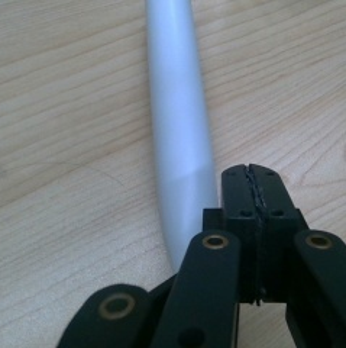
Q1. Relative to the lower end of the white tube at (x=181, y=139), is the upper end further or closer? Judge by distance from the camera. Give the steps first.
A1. Ends: upper (x=171, y=0); lower (x=190, y=267)
Axis, lower to upper (right, down, forward): (-0.06, -0.95, 0.32)
Result: further

